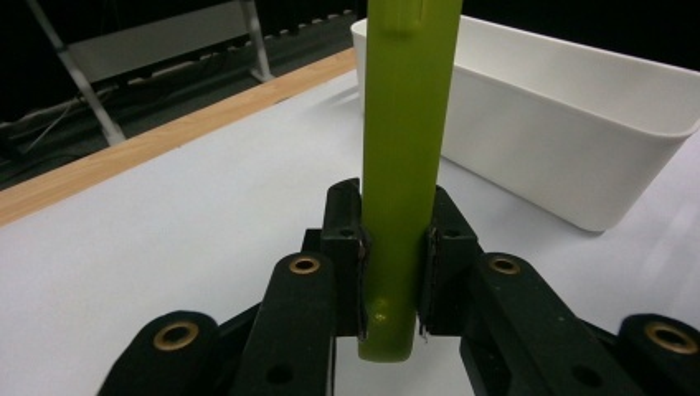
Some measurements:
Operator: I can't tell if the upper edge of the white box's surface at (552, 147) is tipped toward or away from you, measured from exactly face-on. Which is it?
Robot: Toward.
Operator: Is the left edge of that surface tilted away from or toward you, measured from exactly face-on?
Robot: Away.
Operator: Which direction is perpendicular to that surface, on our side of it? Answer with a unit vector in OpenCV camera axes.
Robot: (-0.73, 0.54, -0.42)
